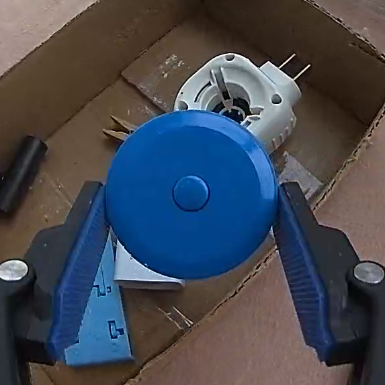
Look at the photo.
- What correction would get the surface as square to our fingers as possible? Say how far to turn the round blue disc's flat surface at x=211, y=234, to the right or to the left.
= turn it 4 deg to the right
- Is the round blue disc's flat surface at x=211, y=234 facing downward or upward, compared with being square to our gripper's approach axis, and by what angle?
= 29 deg upward
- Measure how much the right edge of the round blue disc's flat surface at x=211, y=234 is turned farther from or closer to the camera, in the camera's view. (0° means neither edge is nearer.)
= 0 deg
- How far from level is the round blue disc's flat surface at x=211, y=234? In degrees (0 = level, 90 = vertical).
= 19 deg
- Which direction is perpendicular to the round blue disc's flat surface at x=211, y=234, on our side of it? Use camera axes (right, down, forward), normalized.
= x=-0.05, y=0.01, z=-1.00
